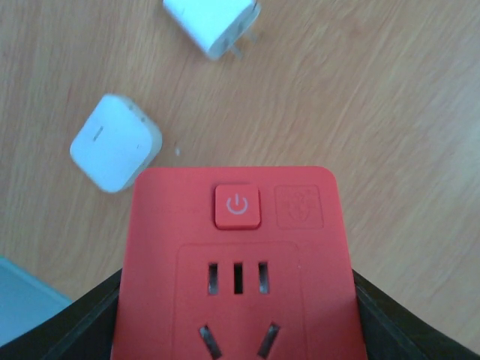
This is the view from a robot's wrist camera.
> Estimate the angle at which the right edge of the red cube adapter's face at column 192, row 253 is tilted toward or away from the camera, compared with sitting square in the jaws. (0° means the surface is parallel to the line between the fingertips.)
2 deg away.
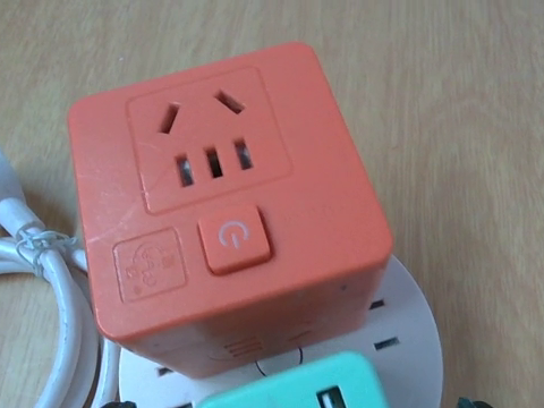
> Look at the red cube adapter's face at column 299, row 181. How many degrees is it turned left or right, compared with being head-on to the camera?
2 deg left.
